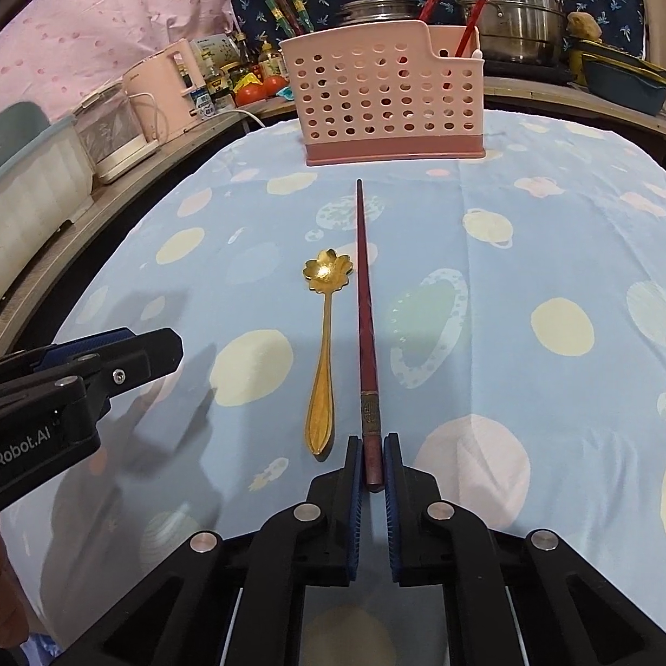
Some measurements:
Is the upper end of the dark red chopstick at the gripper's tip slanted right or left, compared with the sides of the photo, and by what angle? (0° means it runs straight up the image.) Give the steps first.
Ends: upper (359, 180); lower (374, 493)
Result: left by 3°
